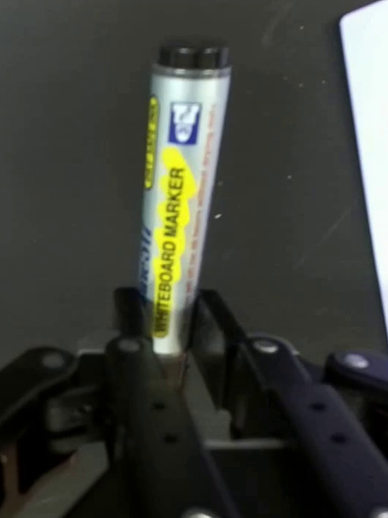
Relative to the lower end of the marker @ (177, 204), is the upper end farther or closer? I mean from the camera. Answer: Closer
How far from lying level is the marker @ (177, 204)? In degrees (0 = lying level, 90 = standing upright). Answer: 1 degree
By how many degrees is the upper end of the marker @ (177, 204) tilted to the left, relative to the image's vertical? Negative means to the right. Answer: -6
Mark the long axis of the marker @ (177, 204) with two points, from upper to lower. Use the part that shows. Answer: (195, 41) and (160, 355)
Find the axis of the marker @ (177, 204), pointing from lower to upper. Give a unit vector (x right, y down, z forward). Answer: (0.11, -0.85, -0.51)
